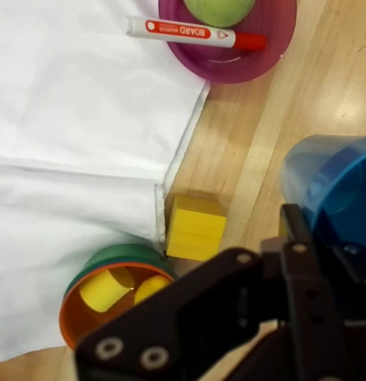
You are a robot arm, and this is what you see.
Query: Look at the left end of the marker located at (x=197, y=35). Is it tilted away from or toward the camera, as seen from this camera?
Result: Toward
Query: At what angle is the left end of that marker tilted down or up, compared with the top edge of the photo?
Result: Up by 8 degrees
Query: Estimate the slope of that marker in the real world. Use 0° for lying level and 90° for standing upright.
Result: 24 degrees
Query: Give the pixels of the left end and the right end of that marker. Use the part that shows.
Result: (x=126, y=25) and (x=266, y=44)
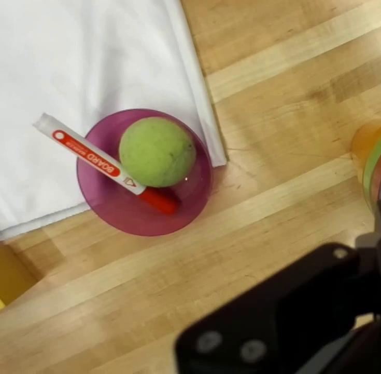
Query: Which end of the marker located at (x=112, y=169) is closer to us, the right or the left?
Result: Left
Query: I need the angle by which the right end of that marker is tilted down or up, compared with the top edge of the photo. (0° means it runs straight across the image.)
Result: Down by 35 degrees
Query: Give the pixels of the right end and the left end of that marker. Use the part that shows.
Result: (x=174, y=212) and (x=39, y=118)
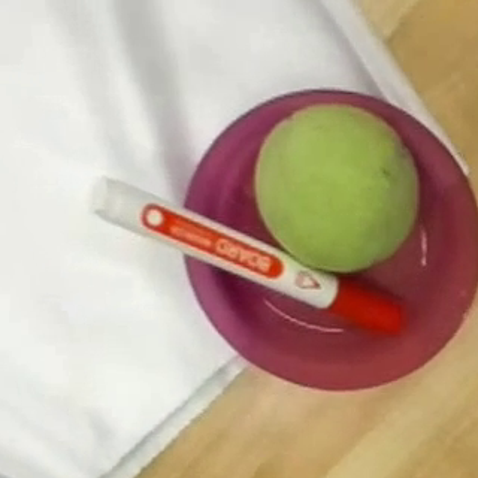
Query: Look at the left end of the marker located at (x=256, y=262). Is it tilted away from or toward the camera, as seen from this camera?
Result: Toward
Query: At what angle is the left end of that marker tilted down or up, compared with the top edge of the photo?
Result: Up by 23 degrees
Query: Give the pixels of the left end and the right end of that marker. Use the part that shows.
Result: (x=93, y=192) and (x=403, y=325)
